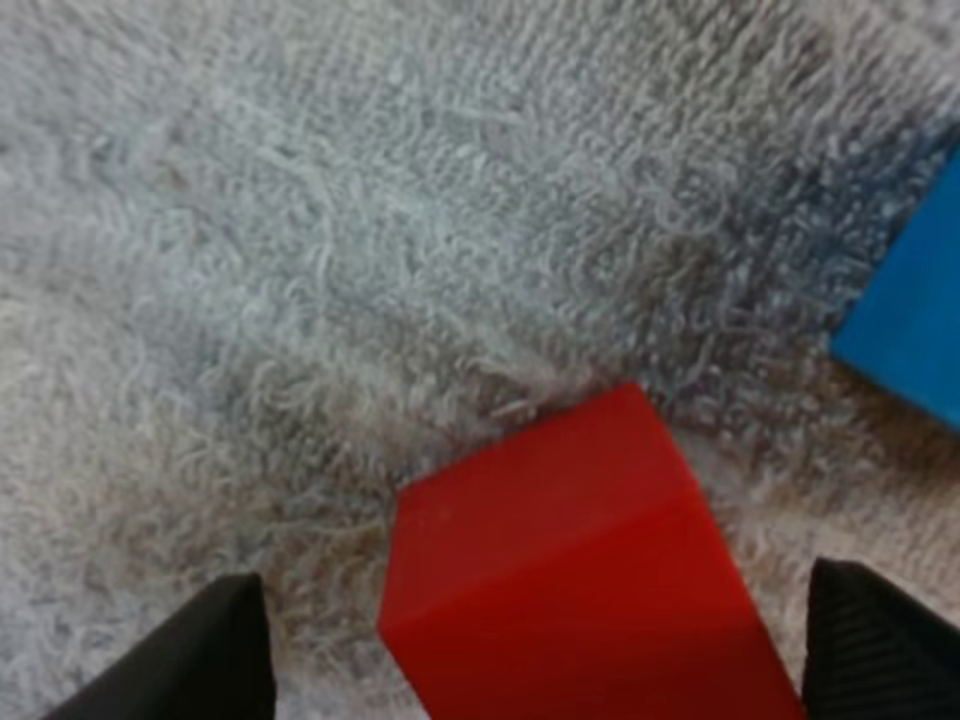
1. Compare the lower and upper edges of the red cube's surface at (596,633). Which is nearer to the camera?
upper
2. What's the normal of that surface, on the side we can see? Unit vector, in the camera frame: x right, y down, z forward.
(0.04, 0.29, -0.96)
